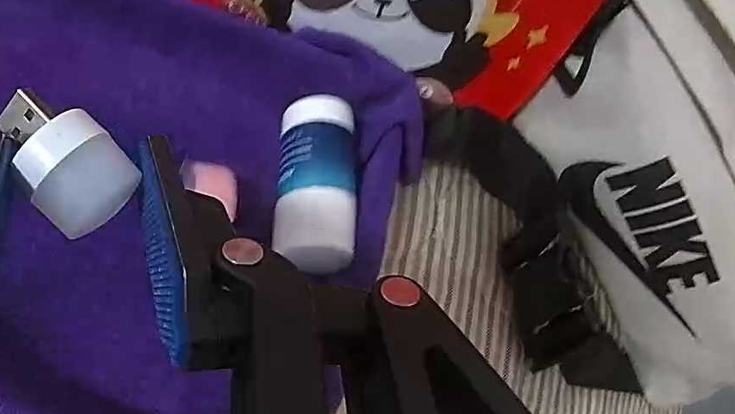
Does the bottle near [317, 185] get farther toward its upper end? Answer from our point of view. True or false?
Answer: true
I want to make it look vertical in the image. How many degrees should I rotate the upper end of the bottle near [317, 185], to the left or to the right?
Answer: 0°
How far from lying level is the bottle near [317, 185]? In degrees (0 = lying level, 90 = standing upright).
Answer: 1°
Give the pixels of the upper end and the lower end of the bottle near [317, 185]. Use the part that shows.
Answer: [315, 95] and [315, 275]
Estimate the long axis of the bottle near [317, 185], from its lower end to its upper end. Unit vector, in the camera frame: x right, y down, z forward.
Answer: x=-0.08, y=-0.90, z=0.42
